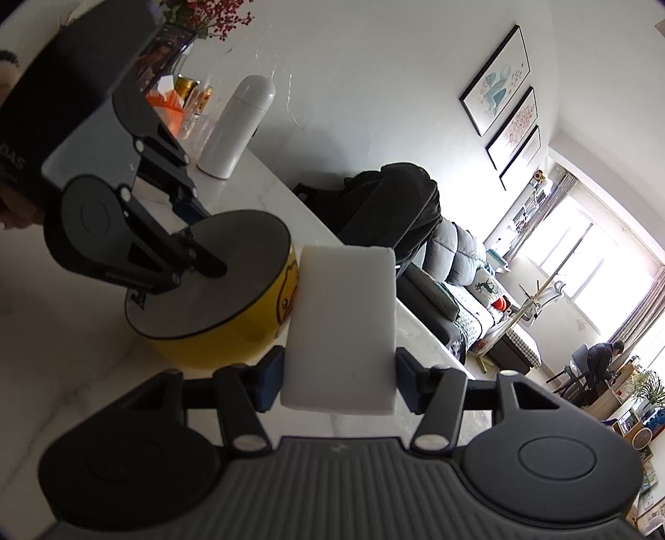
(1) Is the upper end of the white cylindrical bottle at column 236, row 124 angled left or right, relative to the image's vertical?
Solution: Right
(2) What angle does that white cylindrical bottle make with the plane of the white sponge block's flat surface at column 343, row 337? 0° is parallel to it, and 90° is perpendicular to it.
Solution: 41 degrees
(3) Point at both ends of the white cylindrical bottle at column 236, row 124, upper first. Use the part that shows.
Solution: column 264, row 76 and column 211, row 175
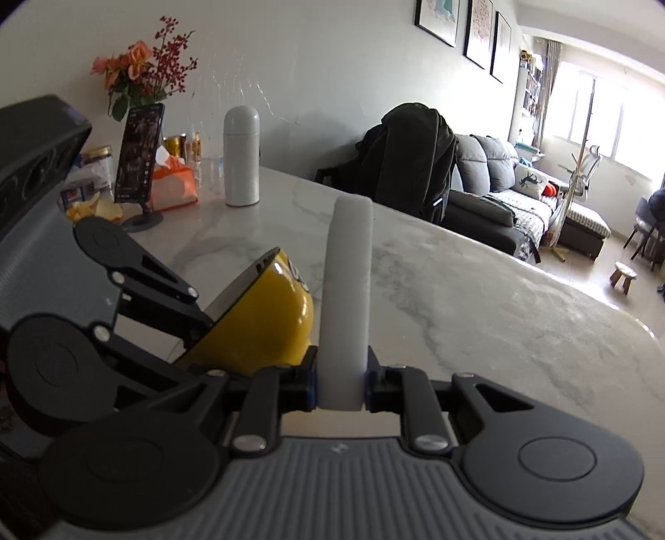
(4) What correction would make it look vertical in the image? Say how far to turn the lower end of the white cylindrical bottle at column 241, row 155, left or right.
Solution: 0 degrees
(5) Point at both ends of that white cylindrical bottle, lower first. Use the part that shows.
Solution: column 242, row 206 and column 242, row 105
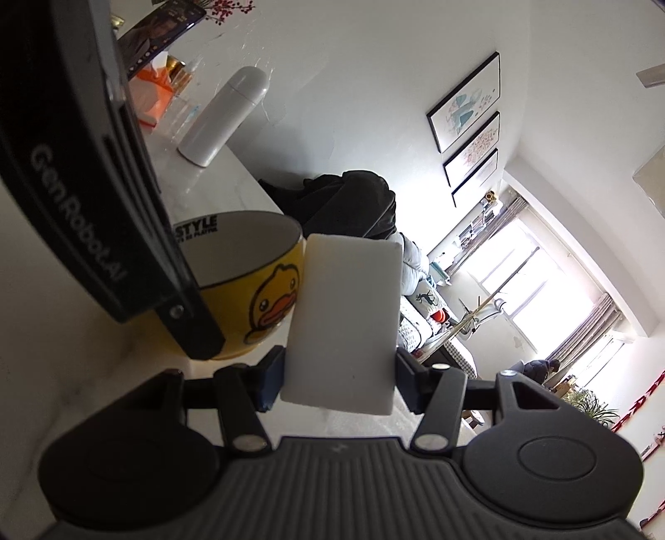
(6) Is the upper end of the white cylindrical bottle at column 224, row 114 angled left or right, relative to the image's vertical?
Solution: Right
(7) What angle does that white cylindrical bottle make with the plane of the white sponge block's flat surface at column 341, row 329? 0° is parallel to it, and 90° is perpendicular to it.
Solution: 27 degrees
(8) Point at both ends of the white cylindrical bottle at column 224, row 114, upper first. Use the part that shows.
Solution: column 262, row 71 and column 188, row 160
